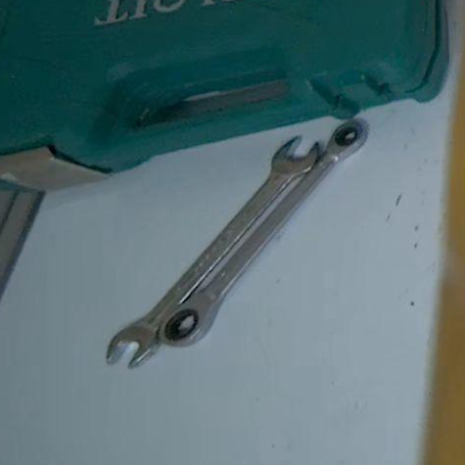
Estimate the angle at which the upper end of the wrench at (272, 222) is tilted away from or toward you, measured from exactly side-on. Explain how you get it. Ends: upper (359, 121); lower (166, 344)
Axis, lower to upper (right, down, forward): x=0.56, y=-0.82, z=-0.08
Result: Toward by 3 degrees.
